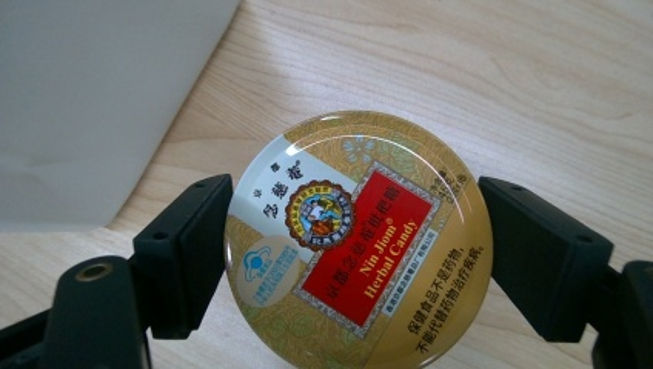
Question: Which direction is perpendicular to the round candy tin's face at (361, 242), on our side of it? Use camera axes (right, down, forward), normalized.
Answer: (-0.02, -0.08, -1.00)

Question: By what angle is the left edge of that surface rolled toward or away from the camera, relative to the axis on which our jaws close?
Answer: 2 deg away from the camera

